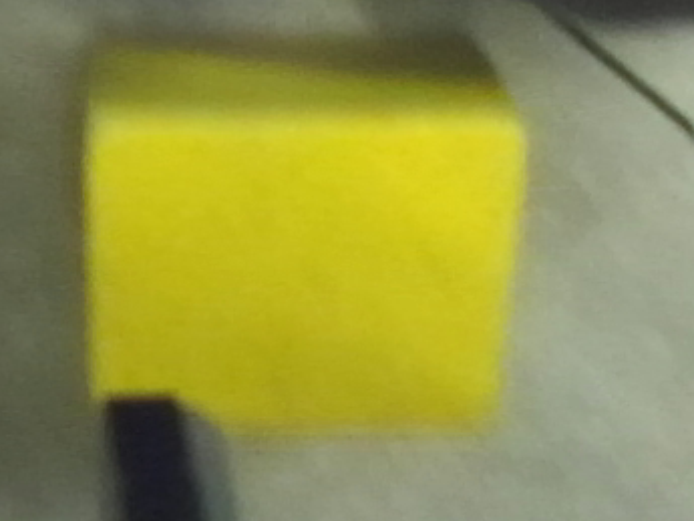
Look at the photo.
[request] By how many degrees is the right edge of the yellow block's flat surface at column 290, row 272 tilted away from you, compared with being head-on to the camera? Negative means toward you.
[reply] 4
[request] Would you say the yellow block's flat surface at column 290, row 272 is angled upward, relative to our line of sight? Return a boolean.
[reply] False
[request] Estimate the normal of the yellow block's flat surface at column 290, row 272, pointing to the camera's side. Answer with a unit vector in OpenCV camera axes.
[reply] x=0.08, y=0.51, z=-0.86
